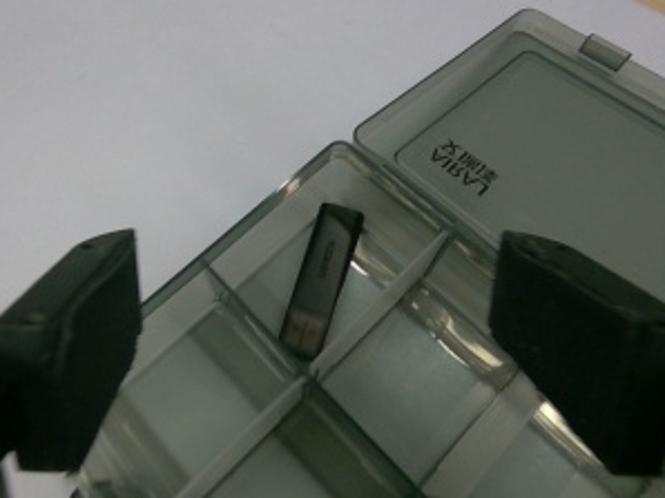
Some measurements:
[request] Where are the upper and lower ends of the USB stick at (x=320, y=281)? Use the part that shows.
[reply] (x=344, y=206) and (x=295, y=356)
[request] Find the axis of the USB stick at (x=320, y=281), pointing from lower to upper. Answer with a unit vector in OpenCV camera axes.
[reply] [0.29, -0.90, 0.33]
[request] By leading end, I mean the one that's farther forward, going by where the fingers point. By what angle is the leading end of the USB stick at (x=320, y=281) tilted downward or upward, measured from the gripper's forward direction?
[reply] upward by 52°
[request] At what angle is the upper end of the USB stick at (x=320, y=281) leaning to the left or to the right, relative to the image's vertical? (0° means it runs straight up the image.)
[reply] to the right by 18°
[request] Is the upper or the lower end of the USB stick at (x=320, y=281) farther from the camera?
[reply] the upper end
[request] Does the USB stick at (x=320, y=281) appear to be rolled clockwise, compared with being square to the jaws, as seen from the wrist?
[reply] yes
